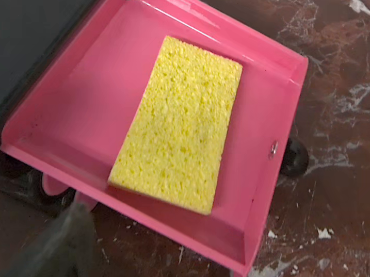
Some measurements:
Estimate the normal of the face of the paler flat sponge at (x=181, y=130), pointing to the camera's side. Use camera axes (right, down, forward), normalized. x=0.16, y=-0.28, z=-0.95
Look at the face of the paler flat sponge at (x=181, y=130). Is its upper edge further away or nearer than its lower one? Further away.
